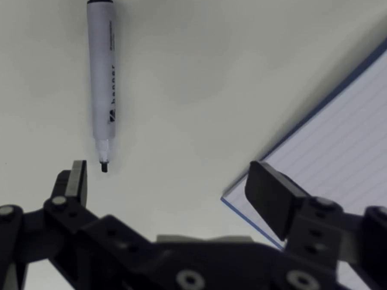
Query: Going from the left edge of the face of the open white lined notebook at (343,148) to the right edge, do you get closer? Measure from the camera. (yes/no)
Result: no
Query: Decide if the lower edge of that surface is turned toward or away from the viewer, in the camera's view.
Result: away
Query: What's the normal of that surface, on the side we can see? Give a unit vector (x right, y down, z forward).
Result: x=0.16, y=0.26, z=-0.95
